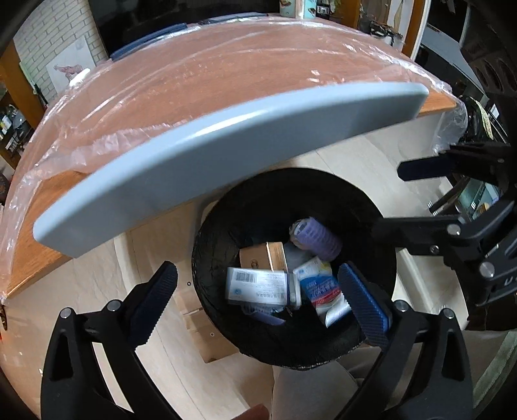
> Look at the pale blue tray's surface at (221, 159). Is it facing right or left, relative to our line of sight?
Right.
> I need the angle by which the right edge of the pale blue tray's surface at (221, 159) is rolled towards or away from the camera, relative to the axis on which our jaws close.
25 degrees away from the camera.
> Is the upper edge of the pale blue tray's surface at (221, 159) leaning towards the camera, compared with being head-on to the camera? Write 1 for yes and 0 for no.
1
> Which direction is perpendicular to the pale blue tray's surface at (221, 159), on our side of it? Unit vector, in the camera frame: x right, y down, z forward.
[0.43, 0.79, -0.44]
